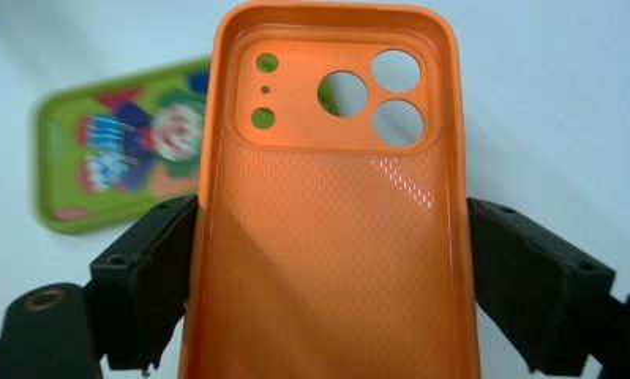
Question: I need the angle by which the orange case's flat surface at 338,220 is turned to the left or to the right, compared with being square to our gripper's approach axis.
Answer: to the left by 2 degrees

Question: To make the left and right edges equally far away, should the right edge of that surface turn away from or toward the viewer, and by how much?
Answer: turn it toward the viewer by 6 degrees

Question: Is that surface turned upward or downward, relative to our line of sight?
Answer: upward

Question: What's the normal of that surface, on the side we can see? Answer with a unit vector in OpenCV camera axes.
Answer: [0.04, -0.23, -0.97]

